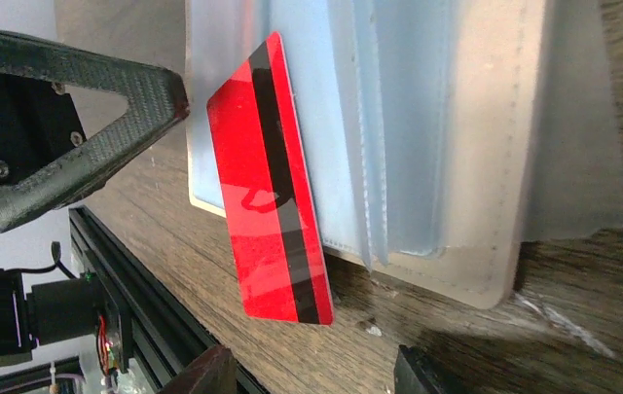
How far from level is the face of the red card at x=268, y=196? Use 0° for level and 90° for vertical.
1 degree.

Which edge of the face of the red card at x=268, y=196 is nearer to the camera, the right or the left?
Right.

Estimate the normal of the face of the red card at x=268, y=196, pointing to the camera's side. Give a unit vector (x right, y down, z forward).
(-0.78, 0.07, -0.63)

